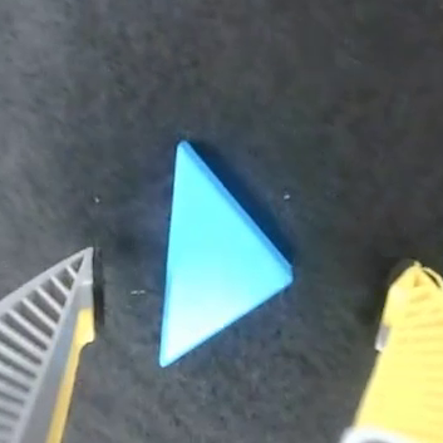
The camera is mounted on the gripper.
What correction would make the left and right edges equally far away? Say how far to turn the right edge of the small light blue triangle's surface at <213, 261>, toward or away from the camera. turn it away from the camera by 7 deg
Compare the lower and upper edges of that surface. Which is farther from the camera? lower
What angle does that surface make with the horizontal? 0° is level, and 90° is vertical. 4 deg
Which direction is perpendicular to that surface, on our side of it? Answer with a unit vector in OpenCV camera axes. x=-0.10, y=0.29, z=-0.95
